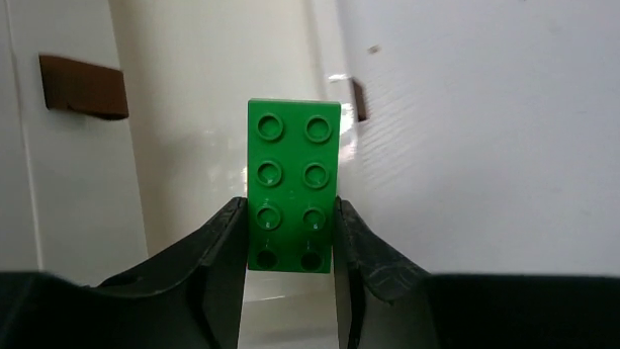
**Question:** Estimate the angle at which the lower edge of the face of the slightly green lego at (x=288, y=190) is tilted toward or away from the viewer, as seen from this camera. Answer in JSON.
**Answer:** {"direction": "away", "degrees": 14}

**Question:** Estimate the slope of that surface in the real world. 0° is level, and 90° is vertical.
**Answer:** 15°

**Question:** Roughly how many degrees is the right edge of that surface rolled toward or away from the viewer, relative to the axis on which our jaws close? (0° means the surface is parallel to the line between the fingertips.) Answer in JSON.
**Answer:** {"direction": "away", "degrees": 1}

